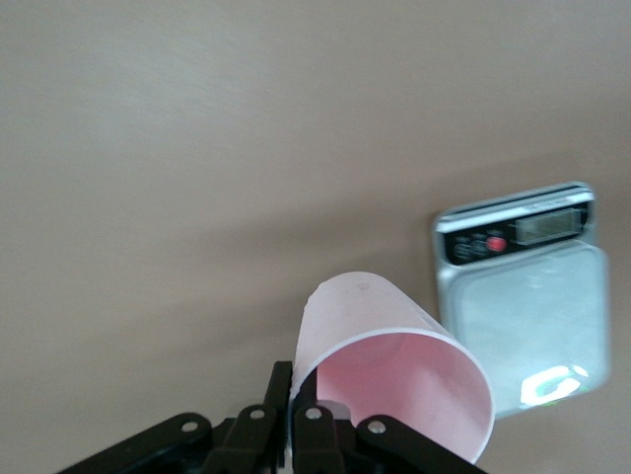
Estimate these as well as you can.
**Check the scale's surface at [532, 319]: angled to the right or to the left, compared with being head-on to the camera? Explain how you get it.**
Normal (right, down, forward): x=0.13, y=0.24, z=-0.96
Result: to the right

